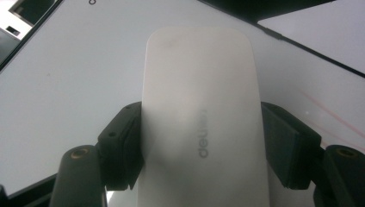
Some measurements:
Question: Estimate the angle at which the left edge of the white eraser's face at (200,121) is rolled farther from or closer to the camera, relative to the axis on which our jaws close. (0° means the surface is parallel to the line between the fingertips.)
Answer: 0°.

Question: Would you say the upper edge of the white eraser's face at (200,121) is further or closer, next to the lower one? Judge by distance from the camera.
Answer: Further.

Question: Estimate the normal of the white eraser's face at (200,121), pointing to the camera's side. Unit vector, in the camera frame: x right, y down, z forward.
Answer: (0.01, -0.27, -0.96)

